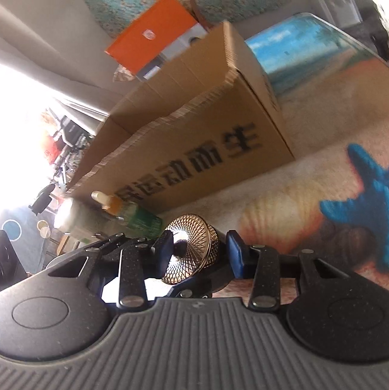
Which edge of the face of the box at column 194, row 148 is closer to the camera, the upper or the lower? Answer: Upper.
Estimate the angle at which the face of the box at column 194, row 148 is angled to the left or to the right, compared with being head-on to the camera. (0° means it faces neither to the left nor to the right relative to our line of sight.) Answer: Left by 7 deg.
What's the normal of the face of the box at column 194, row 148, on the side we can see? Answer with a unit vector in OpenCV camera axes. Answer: x=-0.08, y=0.83, z=-0.54
